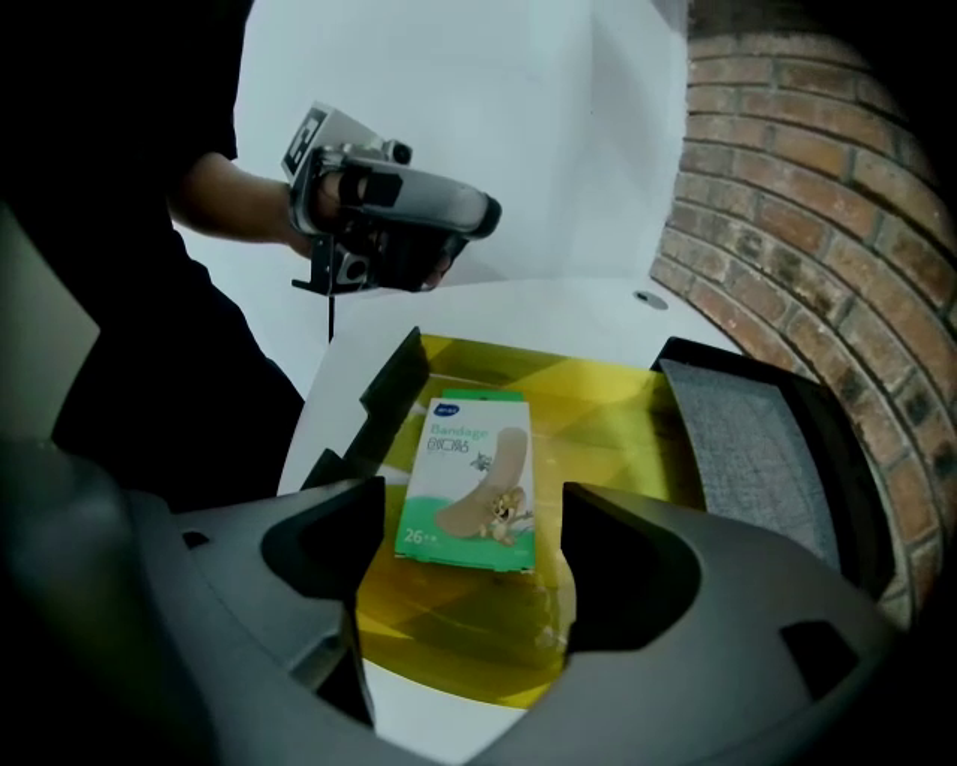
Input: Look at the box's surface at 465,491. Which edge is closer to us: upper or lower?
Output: lower
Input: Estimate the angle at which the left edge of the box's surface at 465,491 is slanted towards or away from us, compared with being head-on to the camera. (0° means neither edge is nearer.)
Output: 3° away
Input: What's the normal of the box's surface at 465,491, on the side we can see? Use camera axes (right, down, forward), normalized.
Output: [-0.01, -0.65, -0.76]
